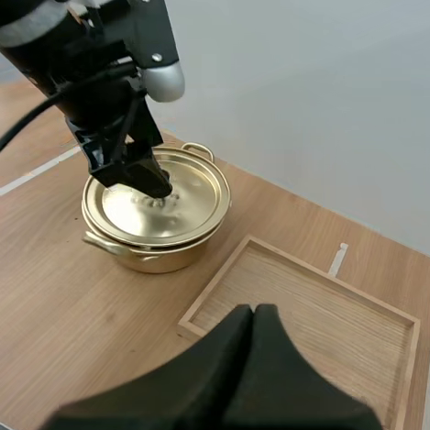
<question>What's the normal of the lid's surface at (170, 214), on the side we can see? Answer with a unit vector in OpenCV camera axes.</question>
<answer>(0.07, -0.70, -0.71)</answer>
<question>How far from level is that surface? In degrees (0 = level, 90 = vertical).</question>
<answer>1 degree</answer>
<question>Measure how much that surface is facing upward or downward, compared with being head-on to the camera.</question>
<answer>upward by 44 degrees</answer>
